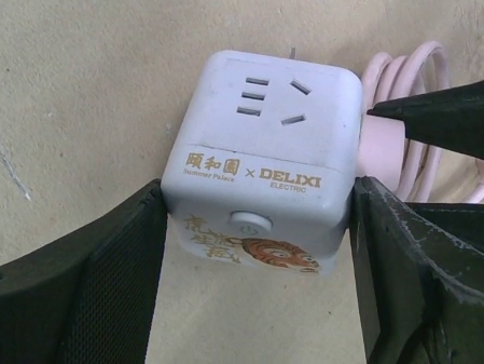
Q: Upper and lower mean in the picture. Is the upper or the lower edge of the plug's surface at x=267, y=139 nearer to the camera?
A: Lower.
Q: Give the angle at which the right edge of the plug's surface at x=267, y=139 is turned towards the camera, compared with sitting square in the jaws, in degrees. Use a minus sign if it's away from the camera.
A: -1
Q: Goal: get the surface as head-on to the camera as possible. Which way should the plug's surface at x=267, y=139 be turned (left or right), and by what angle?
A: Turn it 1° right.
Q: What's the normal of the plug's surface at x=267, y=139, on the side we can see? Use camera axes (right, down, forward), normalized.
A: x=-0.06, y=-0.47, z=-0.88
